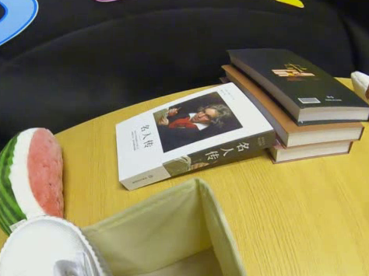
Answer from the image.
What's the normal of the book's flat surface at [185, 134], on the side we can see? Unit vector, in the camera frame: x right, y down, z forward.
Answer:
[-0.35, -0.66, -0.66]
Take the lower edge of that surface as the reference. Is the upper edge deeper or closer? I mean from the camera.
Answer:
Deeper
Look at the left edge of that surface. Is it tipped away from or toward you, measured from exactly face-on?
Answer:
Away
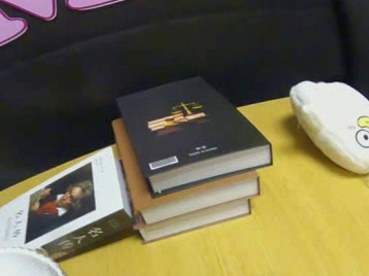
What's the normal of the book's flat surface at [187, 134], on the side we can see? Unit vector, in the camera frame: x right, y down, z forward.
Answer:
[-0.22, -0.80, -0.55]
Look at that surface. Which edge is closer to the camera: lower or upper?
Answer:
Lower
